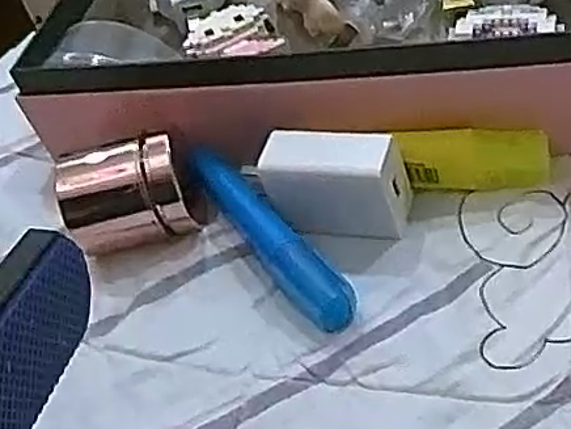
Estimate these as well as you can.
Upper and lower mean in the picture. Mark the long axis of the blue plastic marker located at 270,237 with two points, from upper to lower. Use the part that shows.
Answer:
194,148 and 349,324
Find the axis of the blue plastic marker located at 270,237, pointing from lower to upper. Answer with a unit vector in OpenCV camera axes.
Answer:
[-0.54, -0.58, 0.61]
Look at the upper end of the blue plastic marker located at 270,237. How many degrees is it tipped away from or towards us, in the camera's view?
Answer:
38° away
